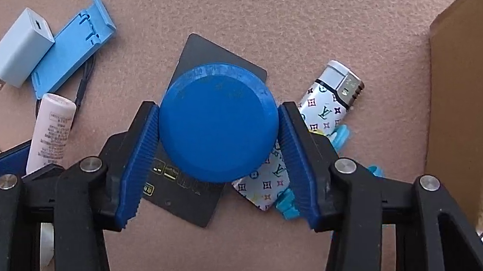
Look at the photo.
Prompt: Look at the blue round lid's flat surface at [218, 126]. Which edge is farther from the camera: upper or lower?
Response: The lower edge

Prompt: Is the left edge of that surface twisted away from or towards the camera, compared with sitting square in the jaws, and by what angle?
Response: 6 degrees away from the camera

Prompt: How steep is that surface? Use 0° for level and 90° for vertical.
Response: 12 degrees

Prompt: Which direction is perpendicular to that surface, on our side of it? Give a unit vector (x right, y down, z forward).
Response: (-0.01, 0.19, -0.98)

